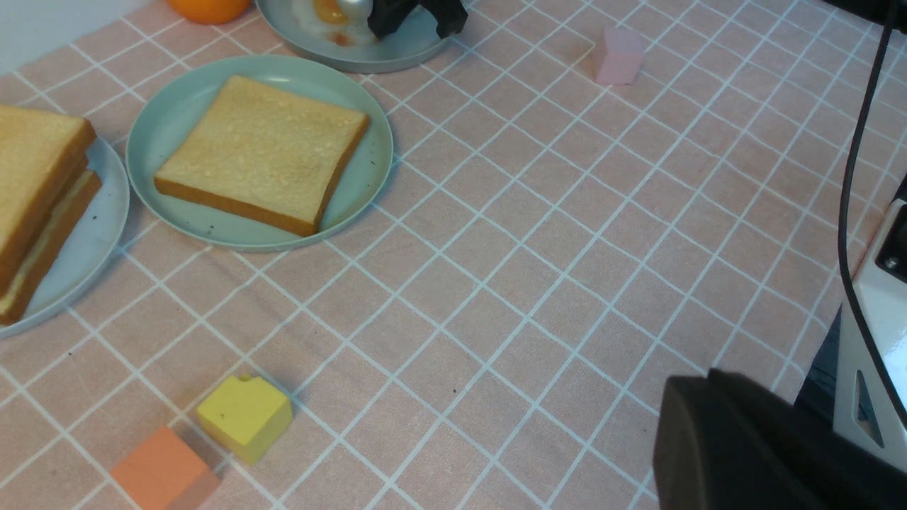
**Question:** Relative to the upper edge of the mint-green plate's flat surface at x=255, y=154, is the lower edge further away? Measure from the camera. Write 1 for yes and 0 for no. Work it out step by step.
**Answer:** Normal (right, down, forward): (0.12, -0.54, -0.83)
Result: 0

